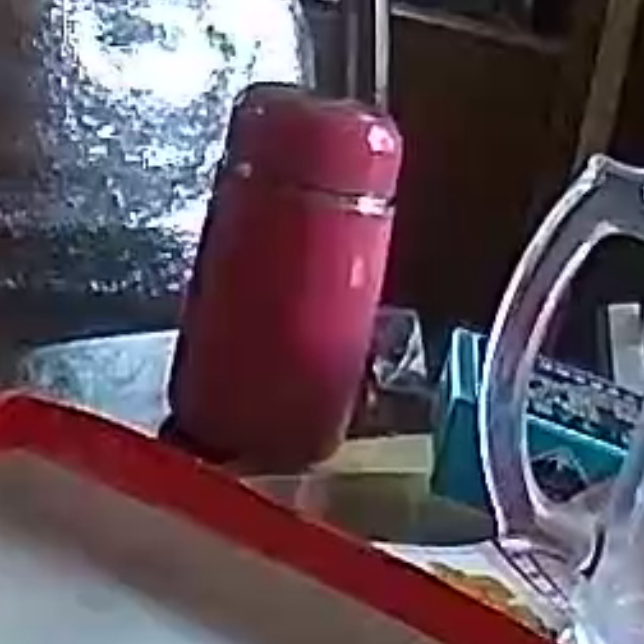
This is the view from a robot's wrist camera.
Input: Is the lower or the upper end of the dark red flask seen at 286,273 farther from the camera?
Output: the lower end
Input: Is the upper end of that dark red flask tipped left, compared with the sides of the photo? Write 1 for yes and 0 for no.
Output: 0
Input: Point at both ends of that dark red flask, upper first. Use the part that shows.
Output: 319,72 and 246,474
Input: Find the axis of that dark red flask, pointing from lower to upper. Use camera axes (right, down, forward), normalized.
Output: [0.23, -0.96, -0.19]
